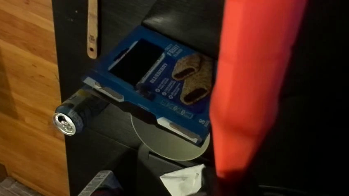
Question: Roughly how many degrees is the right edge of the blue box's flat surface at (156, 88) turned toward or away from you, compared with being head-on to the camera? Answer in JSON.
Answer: {"direction": "away", "degrees": 10}

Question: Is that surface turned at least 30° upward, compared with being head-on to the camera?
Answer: Yep.

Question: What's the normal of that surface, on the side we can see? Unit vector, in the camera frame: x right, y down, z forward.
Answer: [0.18, -0.63, -0.75]

